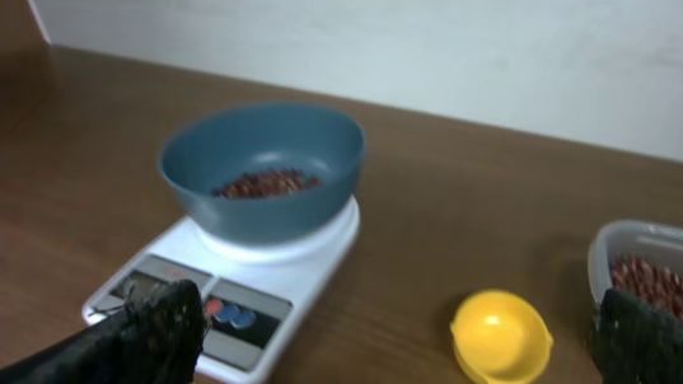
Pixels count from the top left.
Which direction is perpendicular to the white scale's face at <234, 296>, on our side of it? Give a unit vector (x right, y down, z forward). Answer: (-0.07, -0.76, -0.65)
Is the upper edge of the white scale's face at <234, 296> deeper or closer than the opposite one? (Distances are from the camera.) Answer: deeper
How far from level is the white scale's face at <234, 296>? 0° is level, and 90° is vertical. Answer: 6 deg
